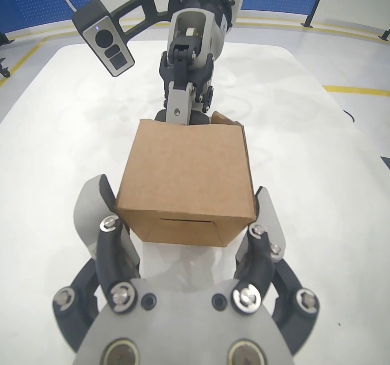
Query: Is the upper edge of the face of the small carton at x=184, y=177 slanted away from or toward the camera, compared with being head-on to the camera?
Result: Away from the camera.
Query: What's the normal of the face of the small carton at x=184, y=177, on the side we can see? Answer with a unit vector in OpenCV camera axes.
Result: (0.05, -0.56, -0.82)
